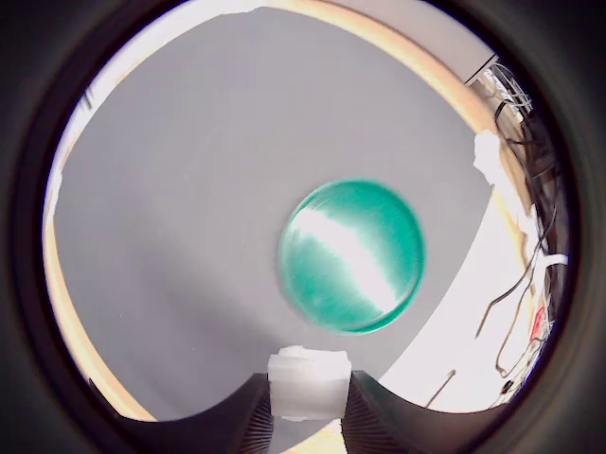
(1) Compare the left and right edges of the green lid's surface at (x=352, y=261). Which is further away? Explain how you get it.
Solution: Normal (right, down, forward): (0.11, -0.15, -0.98)
Result: Right
